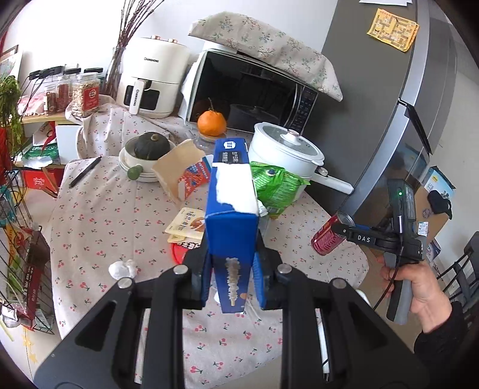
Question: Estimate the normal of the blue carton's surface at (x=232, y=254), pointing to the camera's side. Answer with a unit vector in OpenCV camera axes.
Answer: [0.04, 0.55, -0.83]

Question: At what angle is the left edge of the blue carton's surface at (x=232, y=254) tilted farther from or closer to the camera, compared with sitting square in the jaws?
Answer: 0 deg

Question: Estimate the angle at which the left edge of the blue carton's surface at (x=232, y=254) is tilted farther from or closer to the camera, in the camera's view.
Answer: 0 deg

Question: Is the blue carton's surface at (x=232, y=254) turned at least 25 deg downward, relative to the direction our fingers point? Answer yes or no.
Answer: no

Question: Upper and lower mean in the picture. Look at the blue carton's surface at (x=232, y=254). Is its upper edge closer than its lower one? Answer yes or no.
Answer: yes

